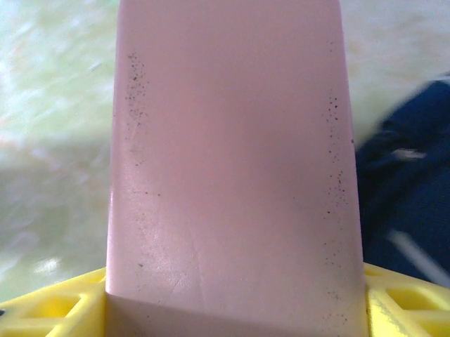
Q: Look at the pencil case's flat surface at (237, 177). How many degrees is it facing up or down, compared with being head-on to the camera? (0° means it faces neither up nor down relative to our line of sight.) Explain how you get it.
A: Normal (right, down, forward): x=0.00, y=-0.12, z=-0.99
Result: Up by 5°
